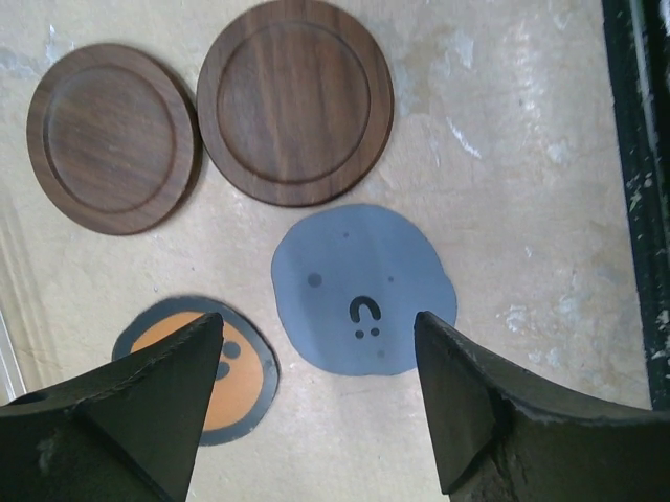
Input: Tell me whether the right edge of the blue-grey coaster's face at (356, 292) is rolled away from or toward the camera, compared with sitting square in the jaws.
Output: toward the camera
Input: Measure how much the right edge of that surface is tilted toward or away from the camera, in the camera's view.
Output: 6° toward the camera
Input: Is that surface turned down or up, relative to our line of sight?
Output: down
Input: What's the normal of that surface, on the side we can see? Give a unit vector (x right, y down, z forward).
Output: (-0.15, 0.15, -0.98)
